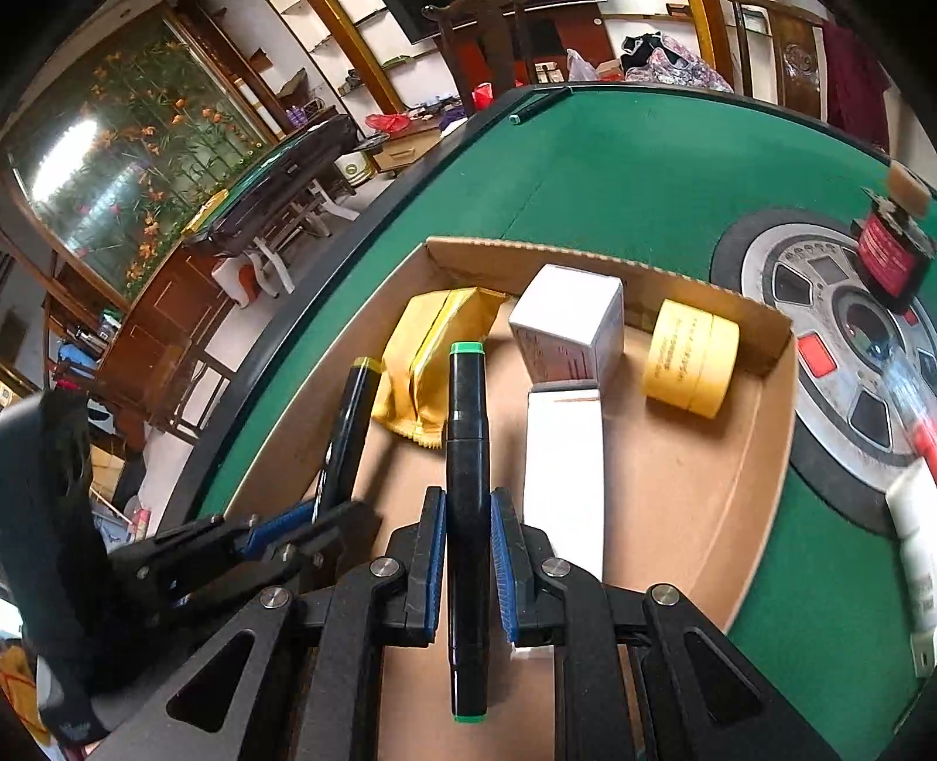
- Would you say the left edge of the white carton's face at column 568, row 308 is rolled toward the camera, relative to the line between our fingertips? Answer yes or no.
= no
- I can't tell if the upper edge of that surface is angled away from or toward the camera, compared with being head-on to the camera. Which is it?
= away from the camera
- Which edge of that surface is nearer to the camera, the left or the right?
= the right edge
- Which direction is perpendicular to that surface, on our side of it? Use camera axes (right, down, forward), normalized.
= [-0.39, -0.49, -0.78]
